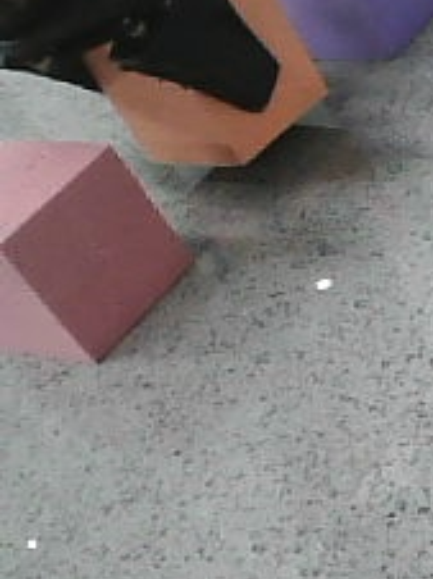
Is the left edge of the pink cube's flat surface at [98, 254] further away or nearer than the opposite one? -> Nearer.
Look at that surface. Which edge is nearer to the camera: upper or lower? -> Upper.
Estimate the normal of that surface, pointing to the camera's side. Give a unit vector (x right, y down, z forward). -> x=0.63, y=0.13, z=-0.77
